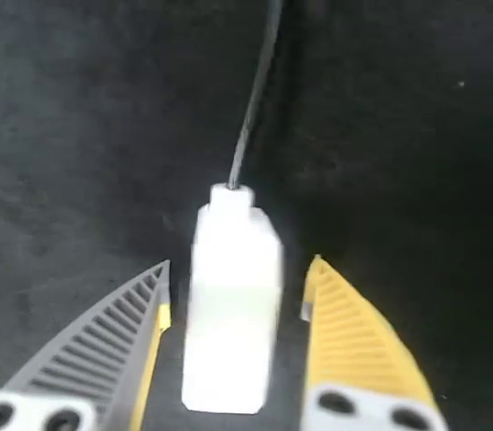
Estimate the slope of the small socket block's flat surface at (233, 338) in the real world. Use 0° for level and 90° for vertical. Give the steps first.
Normal (right, down, forward): [0.09, 0.28, -0.96]
Up: [0.01, 0.28, -0.96]
Result: 4°
